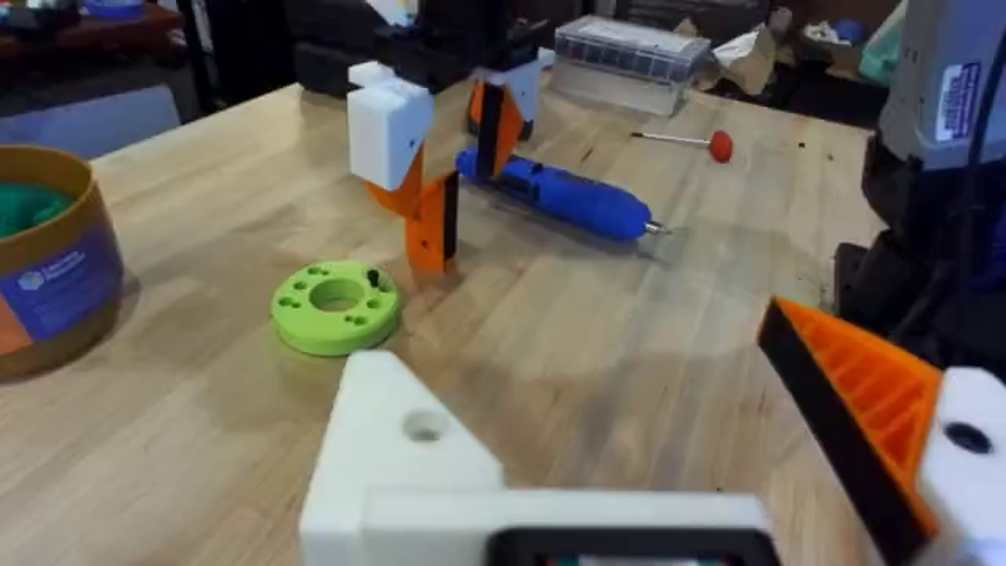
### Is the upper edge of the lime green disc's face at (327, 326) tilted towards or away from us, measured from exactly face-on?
Away.

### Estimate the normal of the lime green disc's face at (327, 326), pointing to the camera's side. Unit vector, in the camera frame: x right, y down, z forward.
(0.08, -0.78, -0.62)

